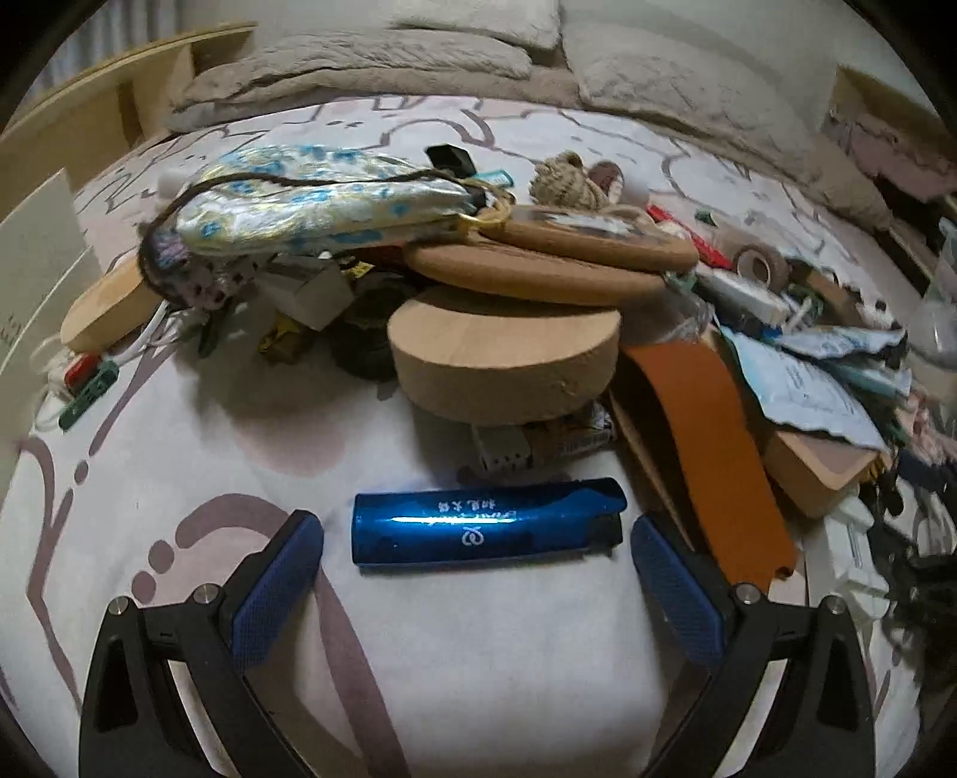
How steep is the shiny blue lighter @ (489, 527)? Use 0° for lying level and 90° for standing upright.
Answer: 0°.
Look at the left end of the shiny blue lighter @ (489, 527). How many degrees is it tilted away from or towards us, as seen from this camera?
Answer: 7° towards.
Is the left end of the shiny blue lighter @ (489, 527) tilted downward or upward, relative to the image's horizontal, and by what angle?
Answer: 4° down.
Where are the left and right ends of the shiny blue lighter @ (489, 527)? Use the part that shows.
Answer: (349, 531) and (628, 512)
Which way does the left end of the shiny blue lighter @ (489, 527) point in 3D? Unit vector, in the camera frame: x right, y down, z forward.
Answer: (-1.00, 0.03, -0.09)
